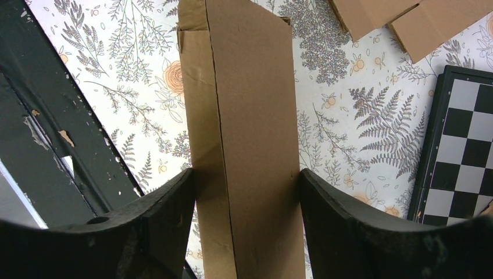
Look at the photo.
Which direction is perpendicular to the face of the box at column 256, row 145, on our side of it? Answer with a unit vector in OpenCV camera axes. [0.68, -0.01, -0.74]
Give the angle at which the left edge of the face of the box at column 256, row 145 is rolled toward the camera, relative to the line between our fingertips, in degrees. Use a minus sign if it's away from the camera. 44
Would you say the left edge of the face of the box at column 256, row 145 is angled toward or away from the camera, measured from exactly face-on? Toward.
